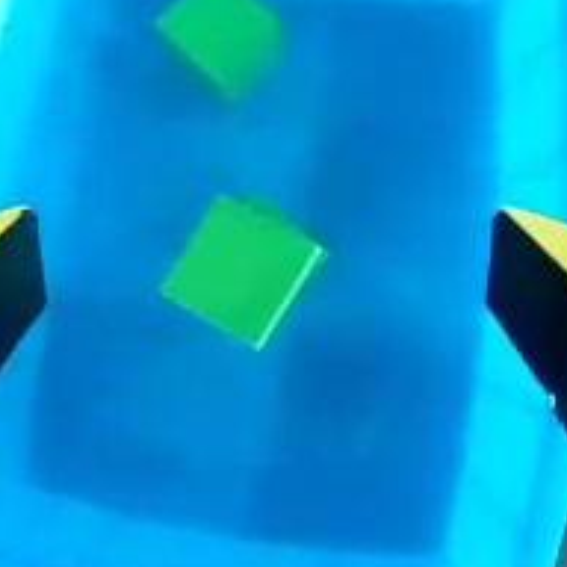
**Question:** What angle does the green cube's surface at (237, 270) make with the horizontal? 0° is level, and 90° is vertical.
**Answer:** 2 deg

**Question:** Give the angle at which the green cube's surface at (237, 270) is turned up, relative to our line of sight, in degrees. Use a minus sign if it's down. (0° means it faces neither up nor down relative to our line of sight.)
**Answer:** 1

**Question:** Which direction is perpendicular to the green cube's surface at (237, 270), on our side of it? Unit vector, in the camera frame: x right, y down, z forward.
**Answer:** [-0.04, 0.00, -1.00]

